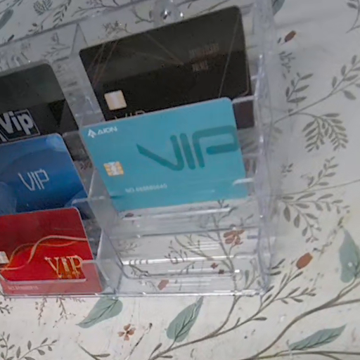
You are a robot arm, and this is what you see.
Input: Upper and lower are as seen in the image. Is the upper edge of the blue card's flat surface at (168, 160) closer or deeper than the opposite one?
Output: closer
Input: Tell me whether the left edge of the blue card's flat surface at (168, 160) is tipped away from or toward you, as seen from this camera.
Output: away from me
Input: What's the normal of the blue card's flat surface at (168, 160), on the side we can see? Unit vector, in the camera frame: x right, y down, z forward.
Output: (-0.24, 0.62, -0.75)
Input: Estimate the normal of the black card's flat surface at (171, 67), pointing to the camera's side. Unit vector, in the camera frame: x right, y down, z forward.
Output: (-0.26, 0.57, -0.78)
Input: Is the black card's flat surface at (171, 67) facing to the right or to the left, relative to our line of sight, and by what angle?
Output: 18 degrees to the left
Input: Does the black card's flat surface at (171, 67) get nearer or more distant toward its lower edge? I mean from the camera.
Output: more distant
